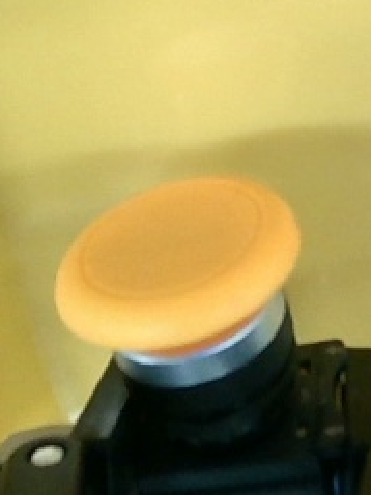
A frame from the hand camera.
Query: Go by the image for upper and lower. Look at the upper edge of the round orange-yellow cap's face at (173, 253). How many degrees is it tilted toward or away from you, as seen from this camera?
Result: away from me by 54 degrees
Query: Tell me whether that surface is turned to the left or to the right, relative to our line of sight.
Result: to the left
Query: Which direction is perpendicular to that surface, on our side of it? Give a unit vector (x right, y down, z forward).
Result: (-0.22, -0.79, -0.57)
